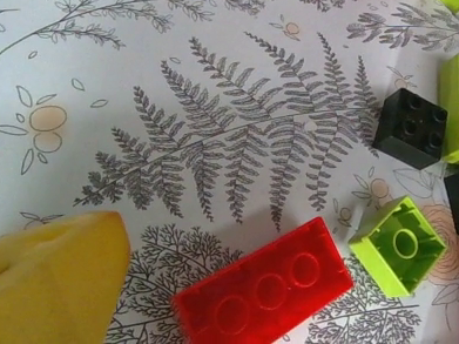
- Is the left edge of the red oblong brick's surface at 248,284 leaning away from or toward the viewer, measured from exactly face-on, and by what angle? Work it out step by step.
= Normal (right, down, forward): x=0.22, y=-0.25, z=-0.94
Result: 15 degrees toward the viewer
